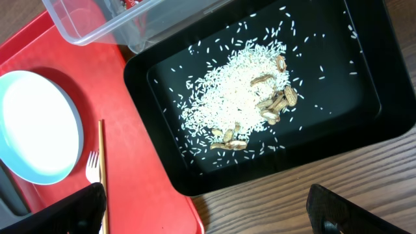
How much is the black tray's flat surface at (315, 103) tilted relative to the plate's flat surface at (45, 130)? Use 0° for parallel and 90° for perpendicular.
3°
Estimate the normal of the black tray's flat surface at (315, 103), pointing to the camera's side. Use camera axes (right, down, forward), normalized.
x=-0.21, y=0.19, z=-0.96
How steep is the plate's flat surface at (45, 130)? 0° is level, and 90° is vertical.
3°
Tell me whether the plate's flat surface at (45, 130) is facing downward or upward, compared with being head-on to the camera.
downward
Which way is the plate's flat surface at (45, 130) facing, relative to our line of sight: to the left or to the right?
to the left
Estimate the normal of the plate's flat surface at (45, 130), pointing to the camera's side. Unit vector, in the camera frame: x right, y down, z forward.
x=-0.18, y=0.24, z=-0.95
